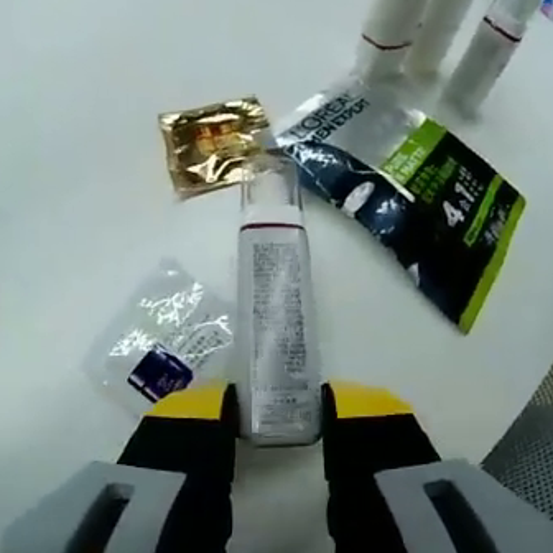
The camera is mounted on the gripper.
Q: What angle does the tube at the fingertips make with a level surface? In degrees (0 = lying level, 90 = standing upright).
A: 11°
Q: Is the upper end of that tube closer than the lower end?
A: no
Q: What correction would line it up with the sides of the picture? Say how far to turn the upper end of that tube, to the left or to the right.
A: turn it 2° to the right
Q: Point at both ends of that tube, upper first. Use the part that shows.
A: (270, 155) and (280, 446)
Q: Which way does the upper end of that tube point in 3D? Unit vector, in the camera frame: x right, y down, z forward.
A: (-0.03, -0.86, 0.50)
